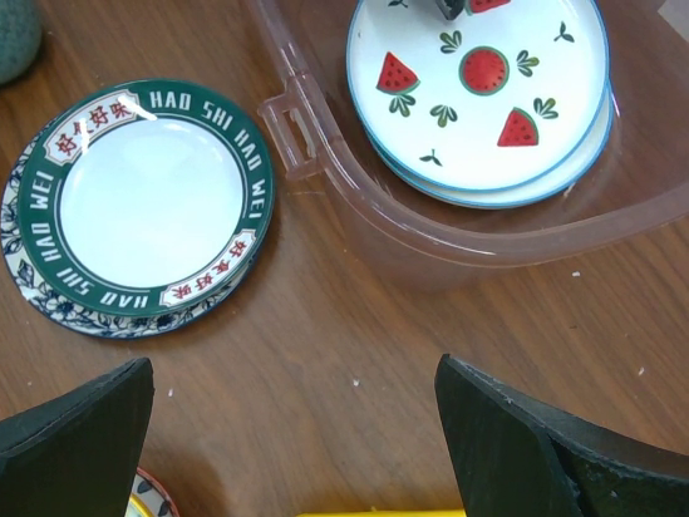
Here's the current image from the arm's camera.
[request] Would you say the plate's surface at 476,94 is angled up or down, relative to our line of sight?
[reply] up
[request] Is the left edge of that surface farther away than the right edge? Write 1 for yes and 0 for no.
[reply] 0
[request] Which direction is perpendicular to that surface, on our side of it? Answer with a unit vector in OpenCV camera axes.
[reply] x=0.12, y=-0.18, z=-0.98
